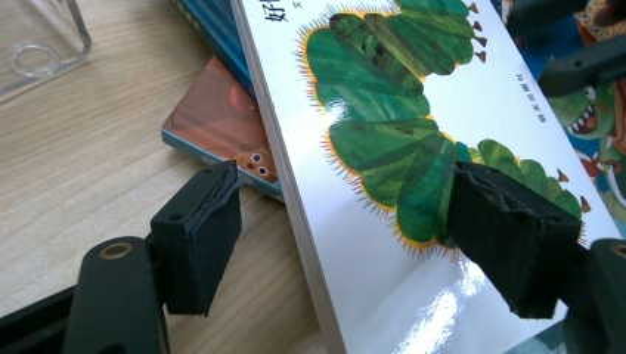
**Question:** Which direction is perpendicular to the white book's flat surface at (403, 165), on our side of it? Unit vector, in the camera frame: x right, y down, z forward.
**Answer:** (0.30, -0.32, -0.90)

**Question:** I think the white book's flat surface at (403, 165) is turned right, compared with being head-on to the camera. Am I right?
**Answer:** yes

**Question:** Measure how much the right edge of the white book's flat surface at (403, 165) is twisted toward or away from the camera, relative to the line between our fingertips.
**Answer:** 18° away

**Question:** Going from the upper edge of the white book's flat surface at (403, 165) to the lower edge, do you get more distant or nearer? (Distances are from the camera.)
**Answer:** nearer

